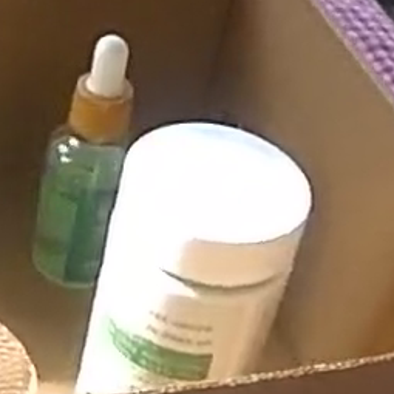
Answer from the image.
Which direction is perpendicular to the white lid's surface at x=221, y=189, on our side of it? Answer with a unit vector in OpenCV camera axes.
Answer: x=0.18, y=-0.72, z=-0.67
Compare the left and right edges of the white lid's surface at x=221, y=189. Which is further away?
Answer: right
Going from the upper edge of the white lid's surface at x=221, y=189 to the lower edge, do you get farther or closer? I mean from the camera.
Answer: closer
